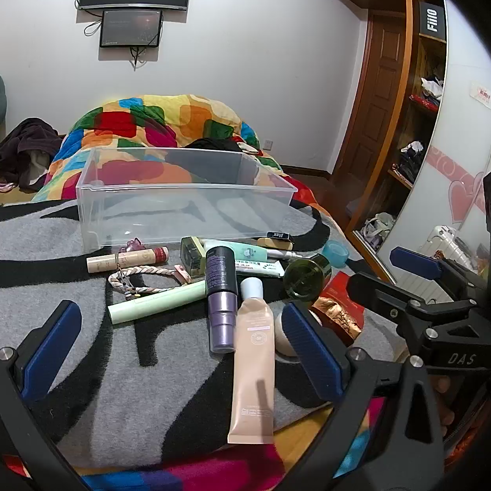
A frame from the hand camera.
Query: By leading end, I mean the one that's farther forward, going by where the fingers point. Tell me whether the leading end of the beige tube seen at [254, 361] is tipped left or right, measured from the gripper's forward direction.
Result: Right
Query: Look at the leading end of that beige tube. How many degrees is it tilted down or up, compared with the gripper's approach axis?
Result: 21 degrees up
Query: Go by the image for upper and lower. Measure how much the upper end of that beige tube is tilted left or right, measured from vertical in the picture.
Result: 1 degree right
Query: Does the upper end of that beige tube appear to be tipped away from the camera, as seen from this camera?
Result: Yes
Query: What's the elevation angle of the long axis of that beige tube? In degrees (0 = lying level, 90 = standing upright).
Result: 4 degrees
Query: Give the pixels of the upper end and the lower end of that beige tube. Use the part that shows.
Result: [253, 277] and [249, 444]
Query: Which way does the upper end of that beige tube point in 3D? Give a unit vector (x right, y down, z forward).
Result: (-0.03, -0.62, 0.78)
